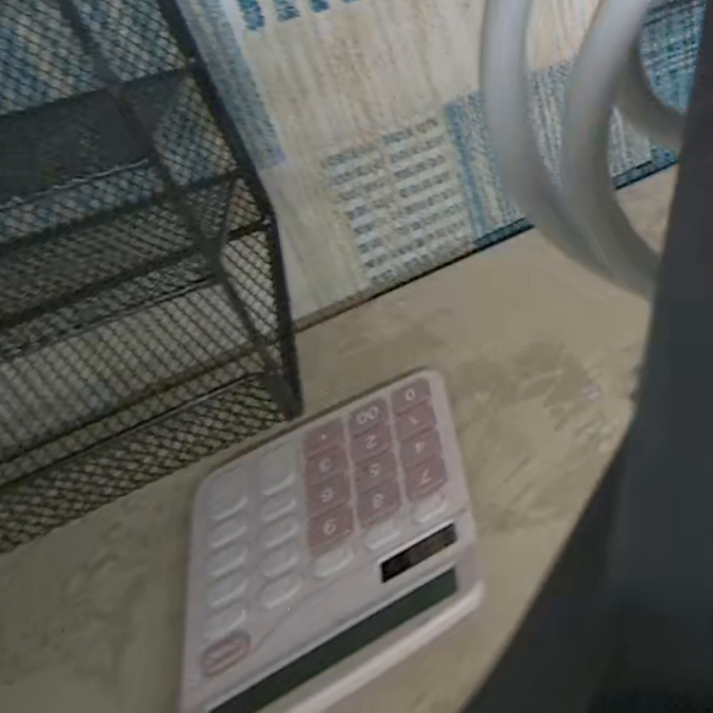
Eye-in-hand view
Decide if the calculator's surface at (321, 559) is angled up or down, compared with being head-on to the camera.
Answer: Up
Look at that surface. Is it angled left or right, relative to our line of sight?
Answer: Left
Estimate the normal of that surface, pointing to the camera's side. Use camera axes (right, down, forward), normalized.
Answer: [-0.29, -0.71, -0.64]
